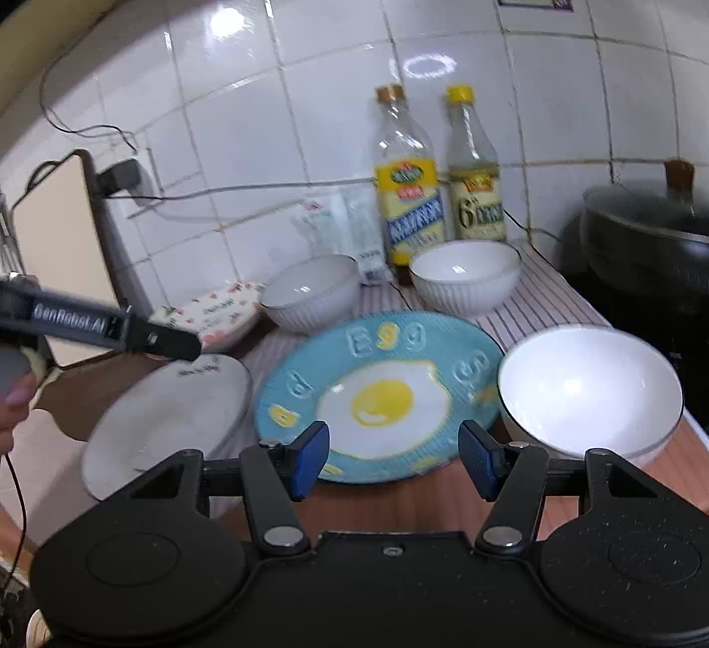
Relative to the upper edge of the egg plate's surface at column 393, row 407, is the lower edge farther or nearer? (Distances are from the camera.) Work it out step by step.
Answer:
Normal (right, down, forward): [-0.25, -0.84, -0.48]
Result: Nearer.
